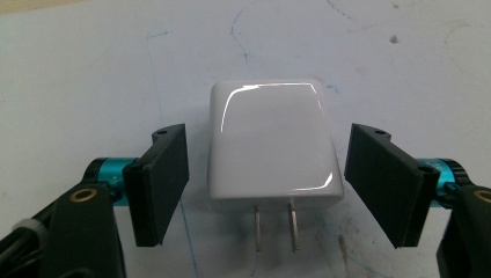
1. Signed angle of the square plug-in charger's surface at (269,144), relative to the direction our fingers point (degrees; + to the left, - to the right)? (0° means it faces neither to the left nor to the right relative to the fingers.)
1
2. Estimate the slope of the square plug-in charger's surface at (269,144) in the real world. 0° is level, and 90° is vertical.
1°
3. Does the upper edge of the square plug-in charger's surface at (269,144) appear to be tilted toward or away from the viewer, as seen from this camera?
away
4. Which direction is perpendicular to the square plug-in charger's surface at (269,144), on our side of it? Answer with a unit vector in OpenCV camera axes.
[-0.01, -0.44, -0.90]
